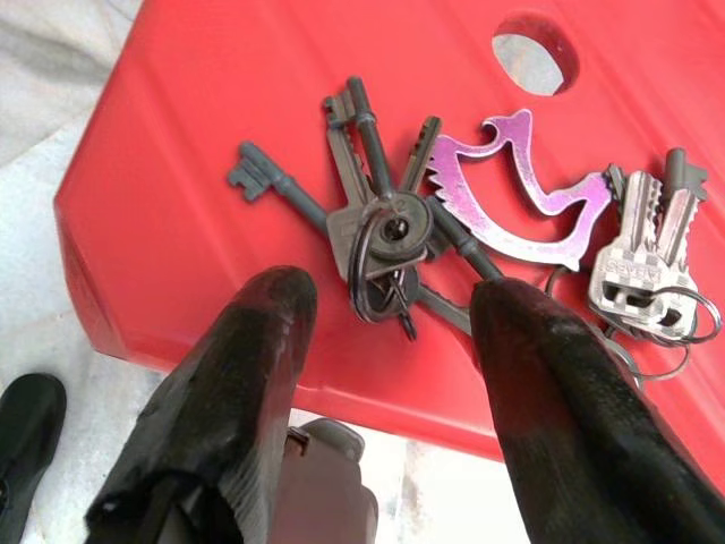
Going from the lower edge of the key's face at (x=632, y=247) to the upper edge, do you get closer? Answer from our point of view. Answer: no
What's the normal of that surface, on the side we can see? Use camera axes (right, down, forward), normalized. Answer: (0.00, -0.36, -0.93)
